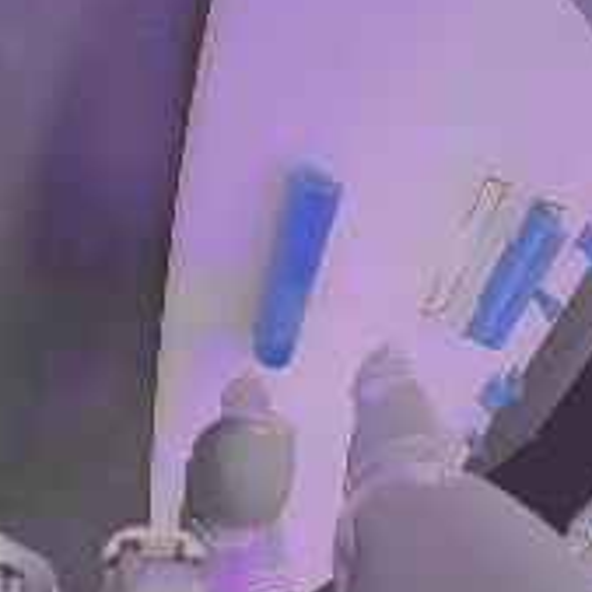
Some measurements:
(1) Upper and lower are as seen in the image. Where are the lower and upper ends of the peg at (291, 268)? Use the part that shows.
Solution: (267, 365) and (318, 169)
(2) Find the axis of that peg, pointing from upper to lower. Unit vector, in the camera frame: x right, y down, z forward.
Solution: [-0.27, 0.81, 0.52]
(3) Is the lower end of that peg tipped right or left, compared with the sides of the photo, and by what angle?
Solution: left by 15°
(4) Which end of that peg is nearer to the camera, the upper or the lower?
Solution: upper
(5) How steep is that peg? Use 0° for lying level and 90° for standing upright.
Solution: 0°
